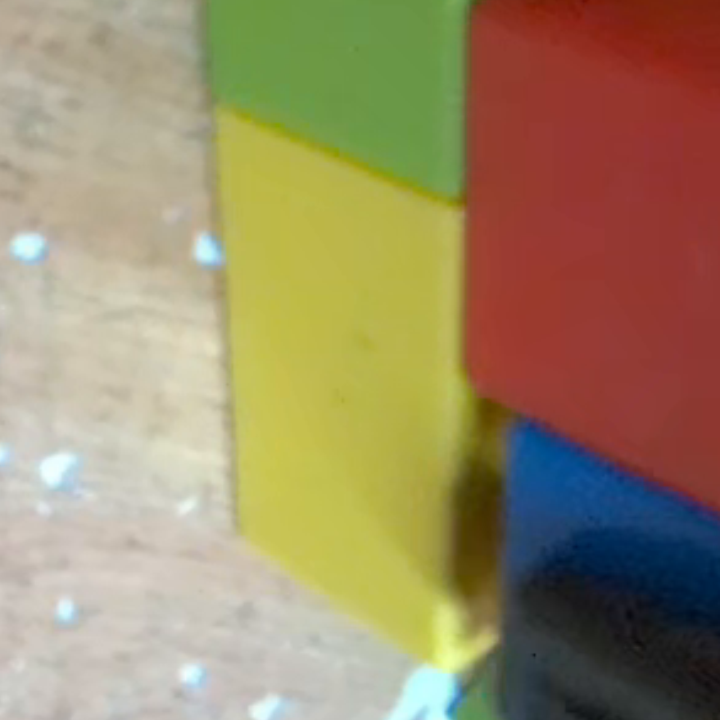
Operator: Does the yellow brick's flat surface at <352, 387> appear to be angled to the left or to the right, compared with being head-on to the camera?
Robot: To the left
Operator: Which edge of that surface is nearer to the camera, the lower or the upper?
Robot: The upper edge
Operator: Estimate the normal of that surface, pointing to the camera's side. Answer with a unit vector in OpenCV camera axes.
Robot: [-0.55, 0.57, -0.61]
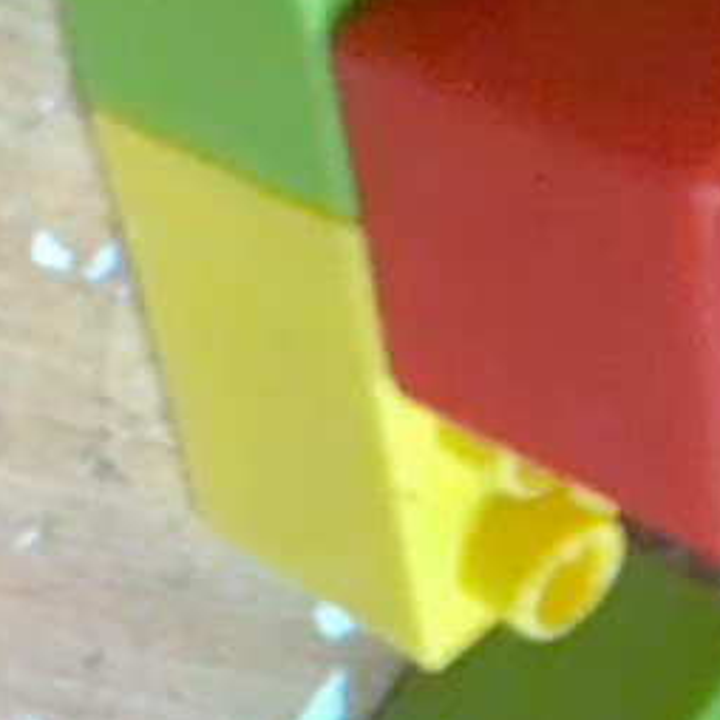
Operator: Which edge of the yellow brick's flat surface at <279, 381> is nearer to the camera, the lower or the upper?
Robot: The upper edge
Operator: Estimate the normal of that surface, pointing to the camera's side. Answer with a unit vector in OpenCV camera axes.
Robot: [-0.60, 0.65, -0.47]
